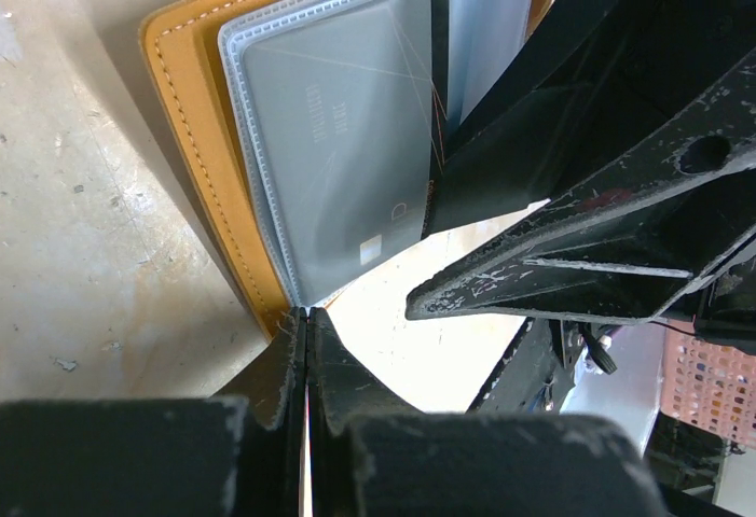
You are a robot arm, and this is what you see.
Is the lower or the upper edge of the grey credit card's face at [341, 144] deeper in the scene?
lower
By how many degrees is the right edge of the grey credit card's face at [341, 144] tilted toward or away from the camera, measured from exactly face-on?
away by 36 degrees
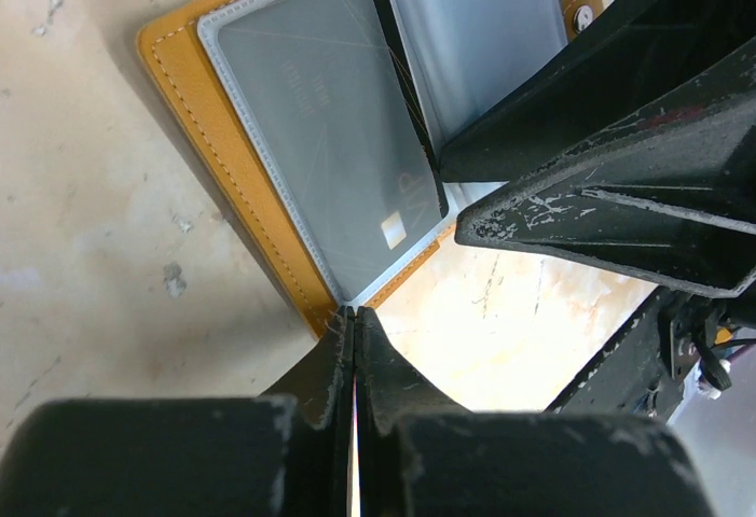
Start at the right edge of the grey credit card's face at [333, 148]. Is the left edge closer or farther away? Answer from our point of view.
closer
